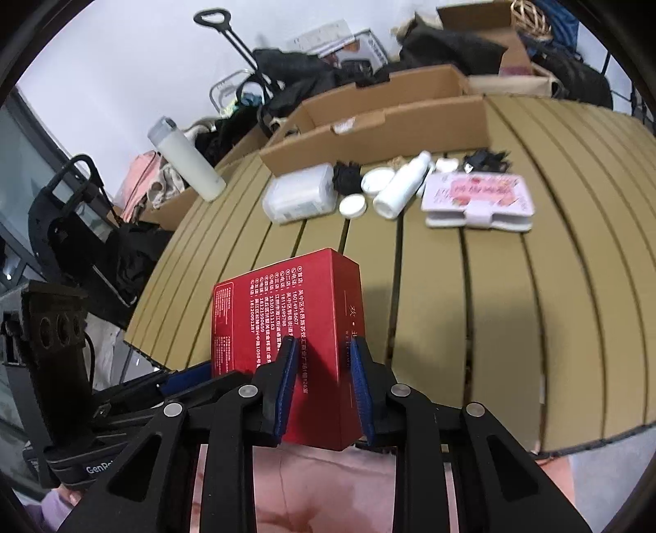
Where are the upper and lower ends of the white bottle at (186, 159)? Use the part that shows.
(155, 123) and (218, 195)
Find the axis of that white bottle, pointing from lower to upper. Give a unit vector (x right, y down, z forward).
x=-0.40, y=-0.55, z=-0.73
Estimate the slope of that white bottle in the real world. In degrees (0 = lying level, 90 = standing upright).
89 degrees
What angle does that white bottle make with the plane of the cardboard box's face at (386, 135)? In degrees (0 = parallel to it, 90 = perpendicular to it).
1 degree
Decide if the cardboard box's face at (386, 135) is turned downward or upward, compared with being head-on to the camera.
downward
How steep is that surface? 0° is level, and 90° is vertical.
89 degrees
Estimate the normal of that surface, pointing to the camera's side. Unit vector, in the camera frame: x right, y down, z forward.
x=-0.21, y=0.82, z=-0.53
